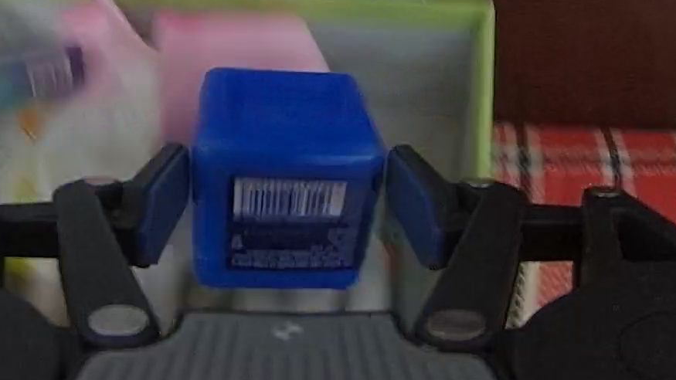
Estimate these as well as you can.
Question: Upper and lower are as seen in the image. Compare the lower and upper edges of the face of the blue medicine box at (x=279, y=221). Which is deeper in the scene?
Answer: Lower.

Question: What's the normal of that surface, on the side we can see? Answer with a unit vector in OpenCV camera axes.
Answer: x=0.07, y=0.55, z=-0.83

